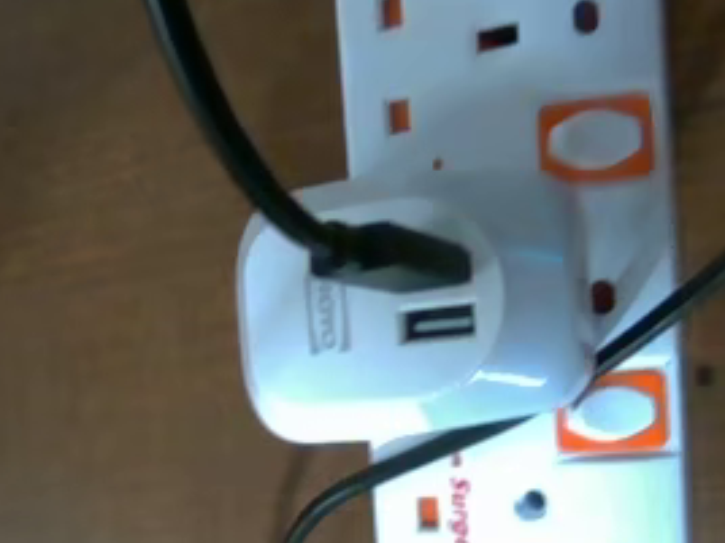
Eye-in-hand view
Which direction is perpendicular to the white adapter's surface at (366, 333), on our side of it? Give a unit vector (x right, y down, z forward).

(-0.44, 0.00, -0.90)

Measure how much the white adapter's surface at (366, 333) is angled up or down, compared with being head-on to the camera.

4 degrees down

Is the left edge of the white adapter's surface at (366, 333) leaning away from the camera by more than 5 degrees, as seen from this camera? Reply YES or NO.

YES

